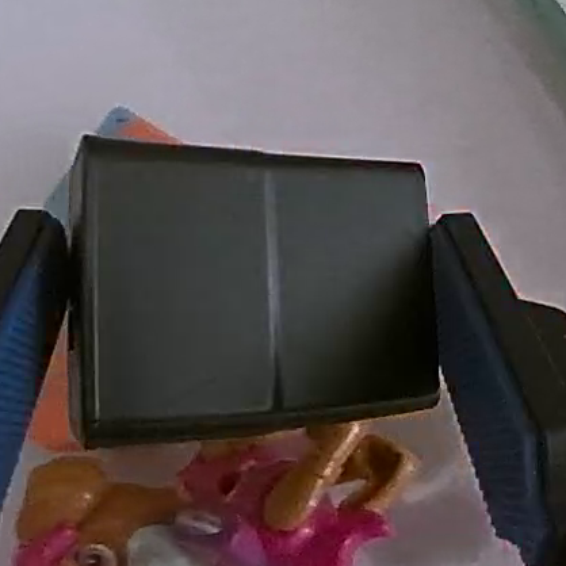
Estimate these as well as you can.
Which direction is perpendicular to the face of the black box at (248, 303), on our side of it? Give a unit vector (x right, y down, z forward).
x=0.30, y=-0.10, z=-0.95
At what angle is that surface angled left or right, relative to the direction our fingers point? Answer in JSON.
{"direction": "right", "degrees": 18}
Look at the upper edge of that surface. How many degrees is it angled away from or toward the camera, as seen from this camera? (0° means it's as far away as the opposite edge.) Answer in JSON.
{"direction": "away", "degrees": 4}
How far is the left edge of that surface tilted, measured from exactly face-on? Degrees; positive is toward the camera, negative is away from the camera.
15
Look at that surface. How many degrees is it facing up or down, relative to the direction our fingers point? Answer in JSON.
{"direction": "up", "degrees": 39}
